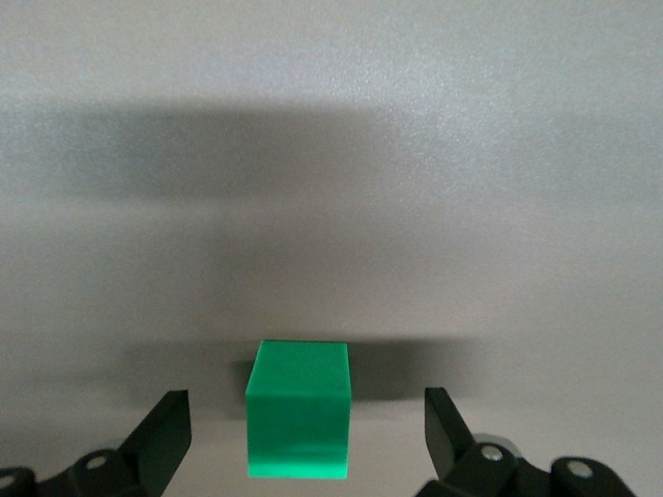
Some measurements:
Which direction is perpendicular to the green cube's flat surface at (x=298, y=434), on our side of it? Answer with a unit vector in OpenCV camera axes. x=-0.01, y=0.20, z=-0.98
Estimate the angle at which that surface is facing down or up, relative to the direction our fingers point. Down by 5°
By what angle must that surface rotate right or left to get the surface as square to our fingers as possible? Turn it right by 1°
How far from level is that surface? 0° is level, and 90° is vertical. 5°
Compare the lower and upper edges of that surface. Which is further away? Lower
